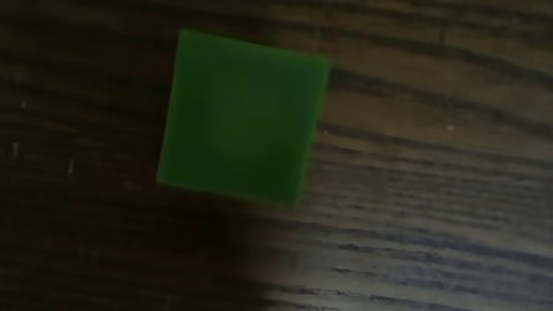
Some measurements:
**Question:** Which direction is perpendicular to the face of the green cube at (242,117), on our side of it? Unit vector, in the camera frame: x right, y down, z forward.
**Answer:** (0.15, 0.08, -0.99)

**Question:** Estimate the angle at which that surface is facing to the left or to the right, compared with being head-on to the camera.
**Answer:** to the right by 5 degrees

